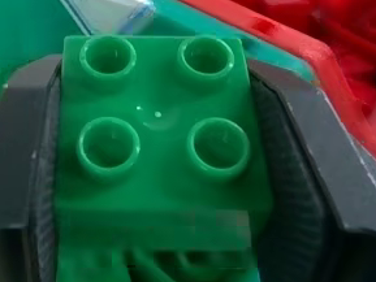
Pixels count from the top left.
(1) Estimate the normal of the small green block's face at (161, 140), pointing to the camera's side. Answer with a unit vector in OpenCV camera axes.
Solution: x=0.08, y=-0.57, z=-0.82
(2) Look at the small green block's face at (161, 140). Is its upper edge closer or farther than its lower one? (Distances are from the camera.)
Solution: Farther.
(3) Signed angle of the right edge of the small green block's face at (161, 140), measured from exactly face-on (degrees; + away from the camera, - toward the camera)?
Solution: 3
